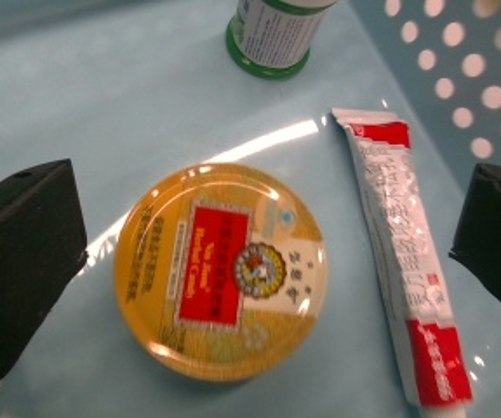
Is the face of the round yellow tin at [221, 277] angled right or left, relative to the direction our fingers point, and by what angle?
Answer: right by 11°
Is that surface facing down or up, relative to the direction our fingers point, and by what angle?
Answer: up by 30°
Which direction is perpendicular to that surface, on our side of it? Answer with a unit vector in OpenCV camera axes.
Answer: (0.18, -0.21, -0.96)
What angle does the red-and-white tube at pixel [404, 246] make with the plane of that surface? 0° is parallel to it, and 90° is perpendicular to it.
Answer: 6°
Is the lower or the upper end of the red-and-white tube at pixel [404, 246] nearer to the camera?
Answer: lower
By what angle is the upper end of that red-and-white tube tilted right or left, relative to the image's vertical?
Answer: left by 14°
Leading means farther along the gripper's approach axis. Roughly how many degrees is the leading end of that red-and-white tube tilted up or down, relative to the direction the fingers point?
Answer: up by 55°
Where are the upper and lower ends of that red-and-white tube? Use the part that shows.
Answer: [367, 97] and [445, 417]
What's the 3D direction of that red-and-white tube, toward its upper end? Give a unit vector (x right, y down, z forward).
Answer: (-0.12, -0.95, 0.30)
